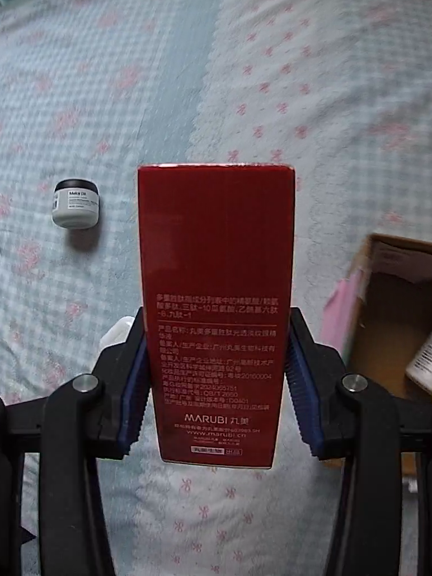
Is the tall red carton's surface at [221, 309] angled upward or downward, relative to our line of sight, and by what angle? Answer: downward by 22°
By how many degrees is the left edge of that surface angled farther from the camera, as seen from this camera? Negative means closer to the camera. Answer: 4
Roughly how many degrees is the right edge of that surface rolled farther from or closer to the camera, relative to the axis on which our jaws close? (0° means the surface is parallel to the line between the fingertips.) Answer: closer to the camera by 5°
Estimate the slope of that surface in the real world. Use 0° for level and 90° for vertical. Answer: 23°
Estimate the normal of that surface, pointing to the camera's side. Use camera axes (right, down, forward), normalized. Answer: x=-0.09, y=0.31, z=-0.95
